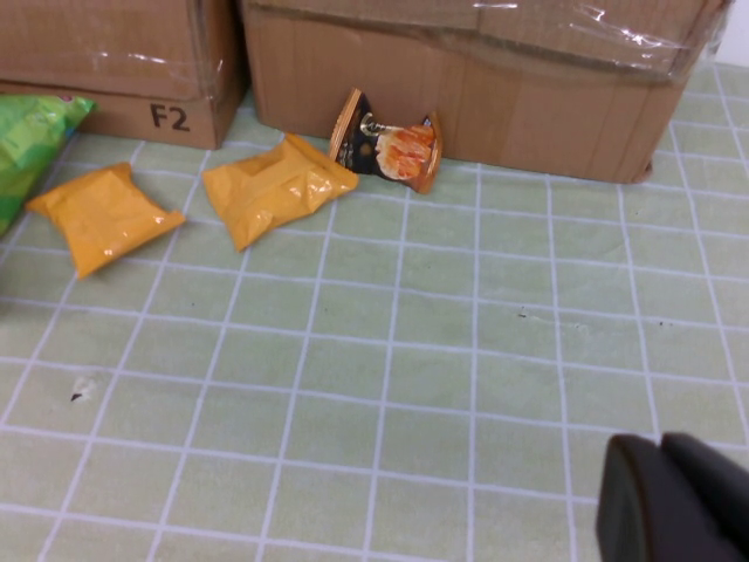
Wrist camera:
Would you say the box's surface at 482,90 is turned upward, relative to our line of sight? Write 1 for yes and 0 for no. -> 0
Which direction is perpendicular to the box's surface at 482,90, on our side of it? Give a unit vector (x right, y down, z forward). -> [-0.19, 0.81, -0.56]
